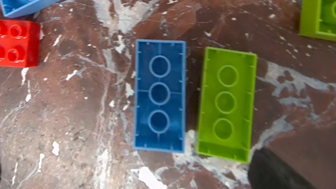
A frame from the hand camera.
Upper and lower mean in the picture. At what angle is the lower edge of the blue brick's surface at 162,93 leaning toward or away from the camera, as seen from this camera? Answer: Away from the camera by 9°.
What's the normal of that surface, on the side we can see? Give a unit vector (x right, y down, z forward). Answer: (0.01, 0.16, -0.99)
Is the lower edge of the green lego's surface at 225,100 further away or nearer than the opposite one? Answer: Further away.
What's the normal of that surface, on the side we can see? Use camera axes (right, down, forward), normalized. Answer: (0.02, 0.16, -0.99)
